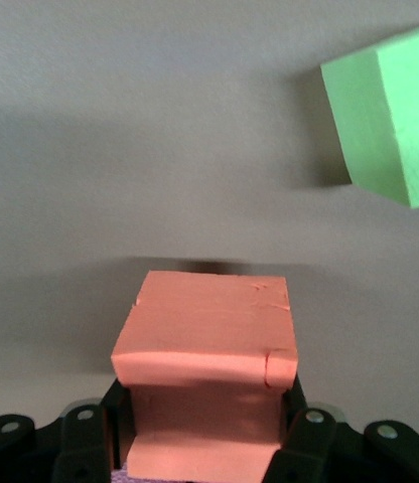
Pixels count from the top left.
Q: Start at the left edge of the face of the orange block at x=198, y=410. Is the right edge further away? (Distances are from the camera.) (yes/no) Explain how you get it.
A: Normal (right, down, forward): [-0.10, 0.37, -0.92]
Result: no
